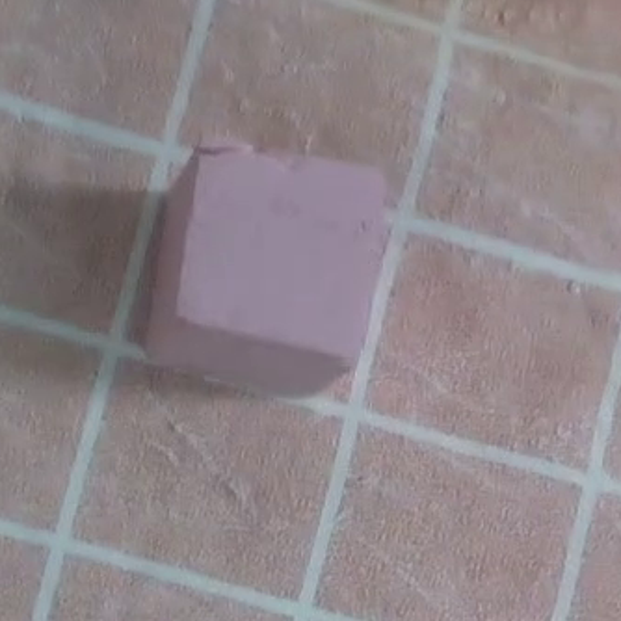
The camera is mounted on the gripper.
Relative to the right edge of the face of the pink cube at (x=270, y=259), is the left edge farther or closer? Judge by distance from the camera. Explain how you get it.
Normal (right, down, forward): (0.24, -0.27, -0.93)
Result: closer
